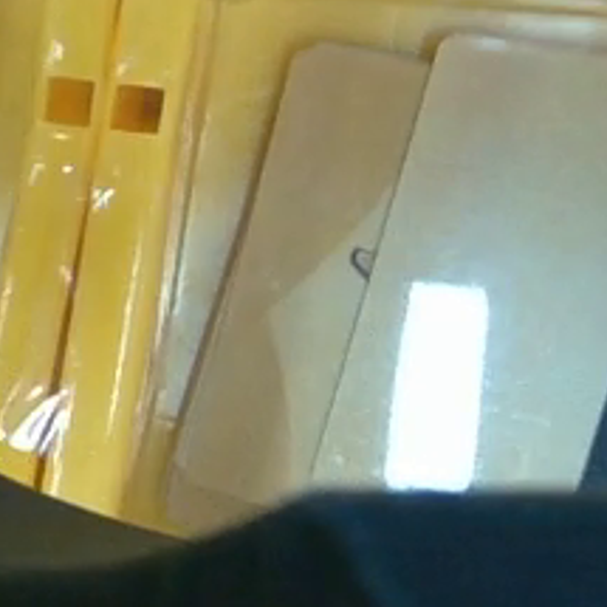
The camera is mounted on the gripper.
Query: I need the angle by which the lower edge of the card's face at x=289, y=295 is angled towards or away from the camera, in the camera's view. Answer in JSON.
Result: {"direction": "away", "degrees": 7}
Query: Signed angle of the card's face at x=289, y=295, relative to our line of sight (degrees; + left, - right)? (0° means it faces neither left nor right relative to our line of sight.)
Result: 1
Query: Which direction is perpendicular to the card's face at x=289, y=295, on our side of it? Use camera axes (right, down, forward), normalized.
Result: [-0.01, 0.13, -0.99]
